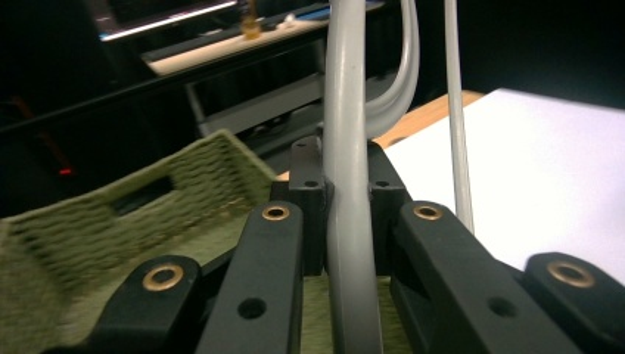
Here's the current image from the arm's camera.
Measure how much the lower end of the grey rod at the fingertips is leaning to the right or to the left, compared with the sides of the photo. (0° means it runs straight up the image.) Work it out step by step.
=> Ends: lower (352,353); upper (345,0)
Result: 1° right.
